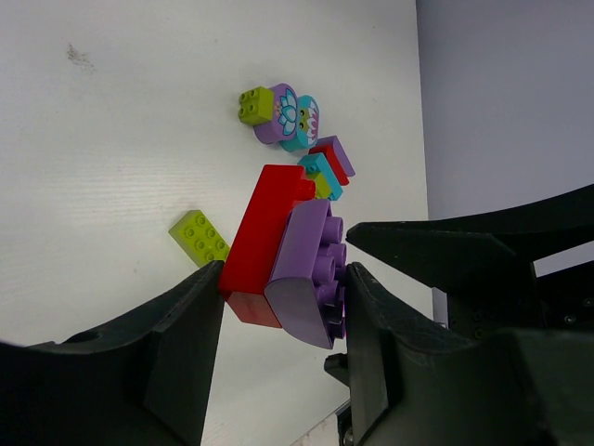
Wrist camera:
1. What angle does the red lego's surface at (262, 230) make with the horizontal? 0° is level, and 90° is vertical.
67°.
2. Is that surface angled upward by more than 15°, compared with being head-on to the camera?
Yes.
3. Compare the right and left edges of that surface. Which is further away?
Left.
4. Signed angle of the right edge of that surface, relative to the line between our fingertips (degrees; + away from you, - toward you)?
-11
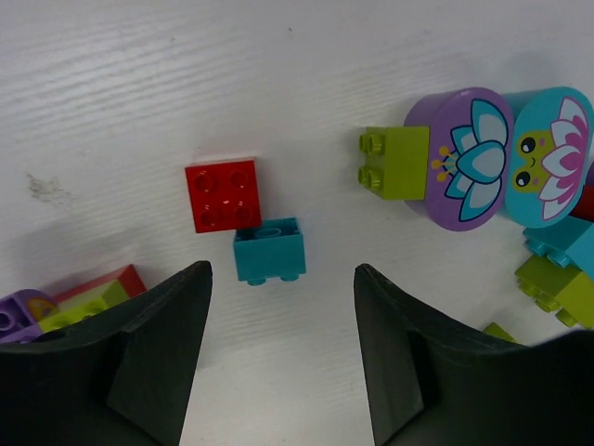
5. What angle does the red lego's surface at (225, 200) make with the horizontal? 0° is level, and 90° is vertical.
2°.
